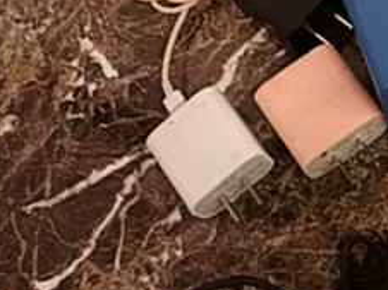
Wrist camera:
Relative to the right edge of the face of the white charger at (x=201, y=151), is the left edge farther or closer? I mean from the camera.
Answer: Farther.
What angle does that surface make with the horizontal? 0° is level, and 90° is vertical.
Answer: 2°.
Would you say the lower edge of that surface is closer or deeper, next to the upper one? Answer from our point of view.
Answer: Closer.
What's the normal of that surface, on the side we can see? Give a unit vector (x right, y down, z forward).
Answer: [-0.40, -0.25, -0.88]
